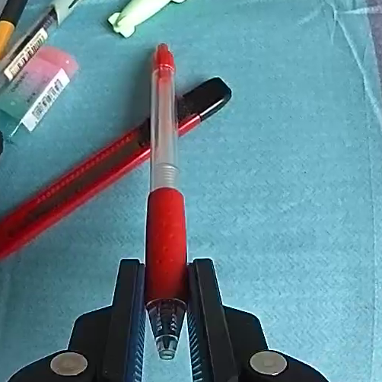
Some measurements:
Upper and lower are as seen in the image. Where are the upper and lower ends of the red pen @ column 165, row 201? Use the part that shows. column 162, row 43 and column 167, row 359
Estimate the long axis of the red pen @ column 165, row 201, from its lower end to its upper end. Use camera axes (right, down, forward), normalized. (-0.05, -0.72, 0.69)
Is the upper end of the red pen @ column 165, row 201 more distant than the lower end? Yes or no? Yes
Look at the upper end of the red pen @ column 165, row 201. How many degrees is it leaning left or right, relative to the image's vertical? 1° left
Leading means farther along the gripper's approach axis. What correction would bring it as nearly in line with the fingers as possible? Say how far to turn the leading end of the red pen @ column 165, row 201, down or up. Turn it 26° down
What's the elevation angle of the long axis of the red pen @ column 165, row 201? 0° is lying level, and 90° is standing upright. 23°
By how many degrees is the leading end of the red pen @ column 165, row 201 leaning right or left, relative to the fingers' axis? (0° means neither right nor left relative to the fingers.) 1° left
